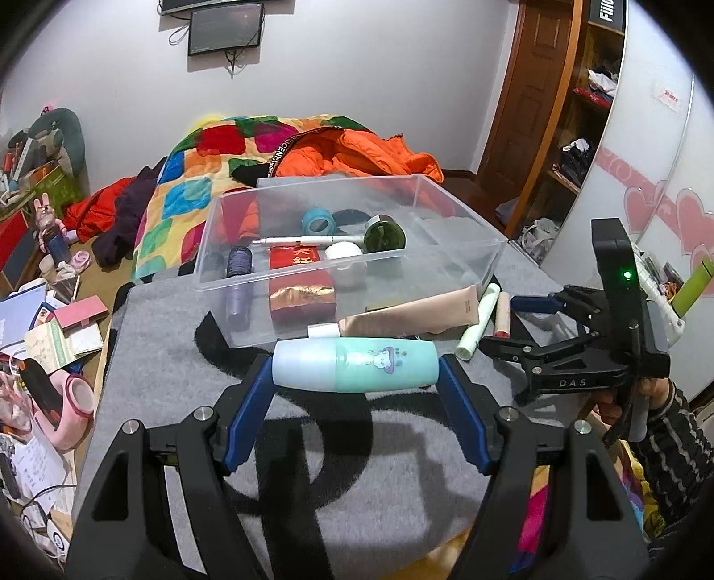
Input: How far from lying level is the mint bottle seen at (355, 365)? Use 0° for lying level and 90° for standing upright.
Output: 3 degrees
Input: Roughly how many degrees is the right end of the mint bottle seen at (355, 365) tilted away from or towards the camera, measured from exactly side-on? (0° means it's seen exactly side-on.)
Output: Away from the camera by 2 degrees
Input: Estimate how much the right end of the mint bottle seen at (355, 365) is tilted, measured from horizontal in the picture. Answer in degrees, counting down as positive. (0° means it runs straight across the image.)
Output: -1
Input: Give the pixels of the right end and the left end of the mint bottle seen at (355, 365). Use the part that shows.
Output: (438, 362) and (272, 364)
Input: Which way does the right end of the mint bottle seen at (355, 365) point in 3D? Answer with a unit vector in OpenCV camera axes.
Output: [1.00, -0.01, 0.05]
